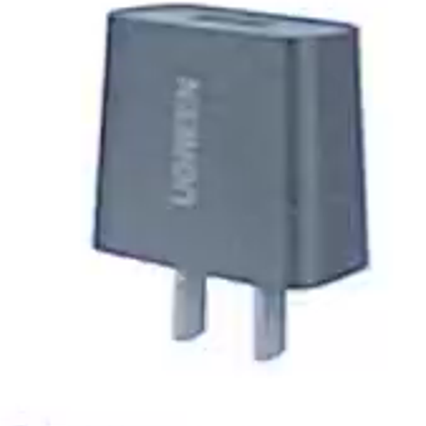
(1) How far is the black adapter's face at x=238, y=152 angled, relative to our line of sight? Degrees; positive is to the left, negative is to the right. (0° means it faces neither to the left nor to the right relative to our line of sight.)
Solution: -4
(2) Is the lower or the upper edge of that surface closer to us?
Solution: The lower edge.
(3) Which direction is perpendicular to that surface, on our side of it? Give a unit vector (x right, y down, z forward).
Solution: [0.04, -0.58, -0.81]
